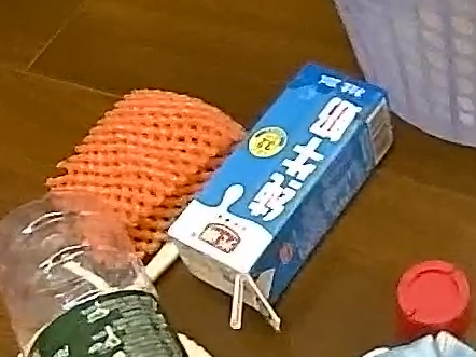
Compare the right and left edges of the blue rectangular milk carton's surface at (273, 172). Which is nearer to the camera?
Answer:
the right edge
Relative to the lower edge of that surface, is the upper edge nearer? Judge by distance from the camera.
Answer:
no
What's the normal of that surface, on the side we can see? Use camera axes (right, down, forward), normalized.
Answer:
x=-0.26, y=-0.59, z=-0.76
